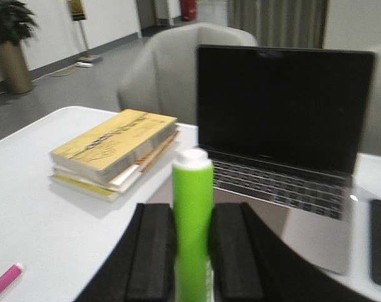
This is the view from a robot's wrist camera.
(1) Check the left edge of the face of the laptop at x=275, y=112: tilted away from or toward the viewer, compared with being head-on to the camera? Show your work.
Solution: Normal (right, down, forward): x=-0.45, y=0.37, z=-0.81
Result: away
